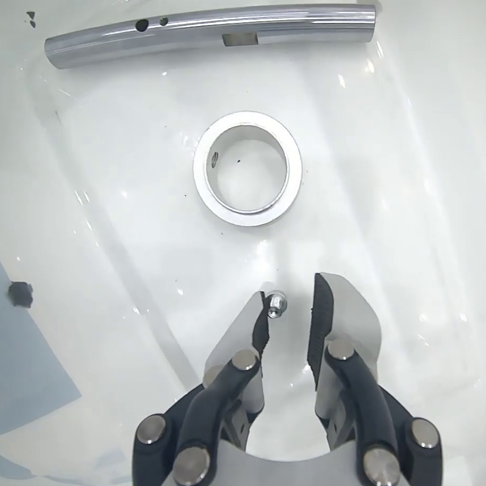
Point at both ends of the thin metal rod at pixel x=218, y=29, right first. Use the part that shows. x=375, y=21 and x=47, y=56
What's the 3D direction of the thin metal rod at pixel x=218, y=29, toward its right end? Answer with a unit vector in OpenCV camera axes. (0.98, -0.10, -0.17)
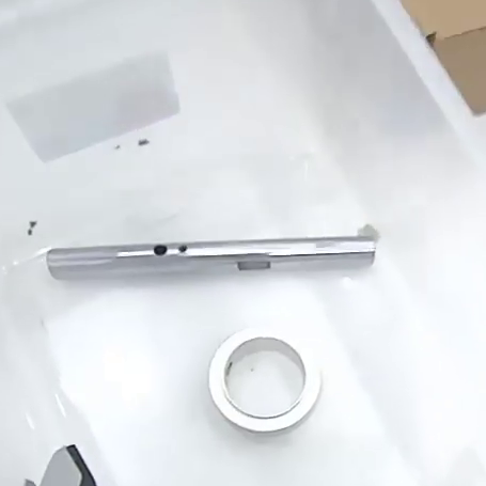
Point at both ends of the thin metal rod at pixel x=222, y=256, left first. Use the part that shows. x=46, y=267 and x=377, y=248
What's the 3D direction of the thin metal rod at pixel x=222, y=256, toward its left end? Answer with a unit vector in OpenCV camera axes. (-1.00, 0.07, 0.03)
